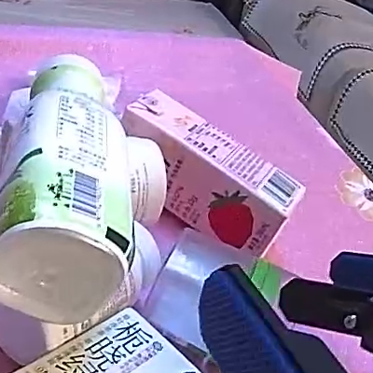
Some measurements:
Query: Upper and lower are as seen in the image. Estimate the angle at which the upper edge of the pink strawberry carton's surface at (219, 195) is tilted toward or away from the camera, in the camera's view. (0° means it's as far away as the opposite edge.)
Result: toward by 25°
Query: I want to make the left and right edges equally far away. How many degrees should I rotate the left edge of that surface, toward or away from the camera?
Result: turn it toward the camera by 27°
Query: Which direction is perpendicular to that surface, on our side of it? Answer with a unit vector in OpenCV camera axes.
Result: (-0.46, 0.37, -0.80)
